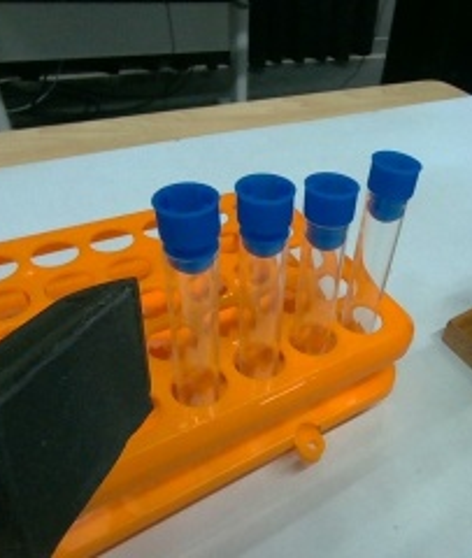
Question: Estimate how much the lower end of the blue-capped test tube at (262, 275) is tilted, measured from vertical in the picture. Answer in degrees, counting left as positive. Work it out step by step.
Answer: Ends: lower (257, 377); upper (267, 173)
Result: 3

